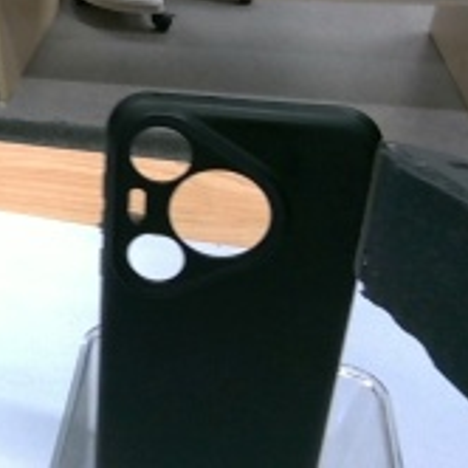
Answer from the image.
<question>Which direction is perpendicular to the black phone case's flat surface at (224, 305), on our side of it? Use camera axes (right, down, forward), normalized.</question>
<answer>[0.04, 0.50, -0.86]</answer>
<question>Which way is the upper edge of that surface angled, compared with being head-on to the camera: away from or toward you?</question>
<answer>Toward me.</answer>
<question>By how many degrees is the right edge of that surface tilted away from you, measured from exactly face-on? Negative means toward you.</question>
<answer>1</answer>
